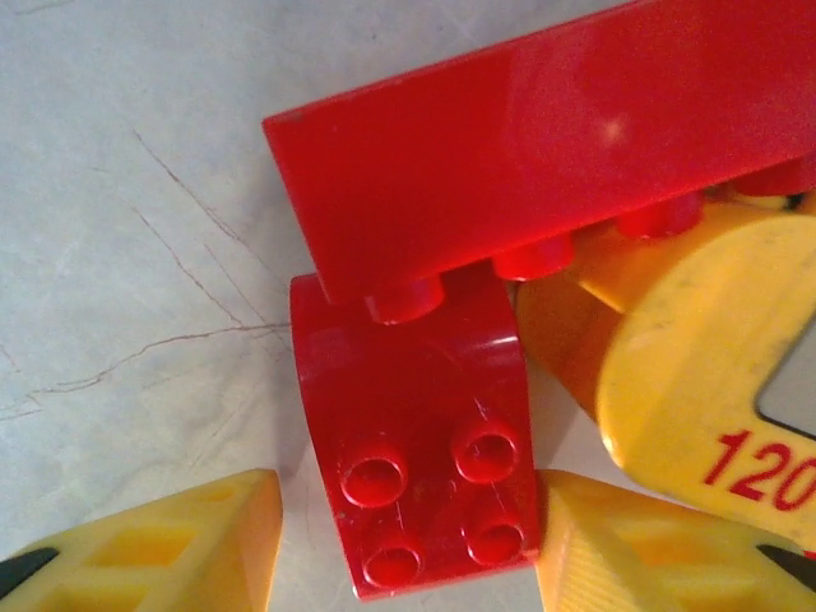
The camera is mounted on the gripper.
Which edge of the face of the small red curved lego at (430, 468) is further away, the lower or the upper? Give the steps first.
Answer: Normal (right, down, forward): (0.08, 0.34, -0.94)
Result: Lower.
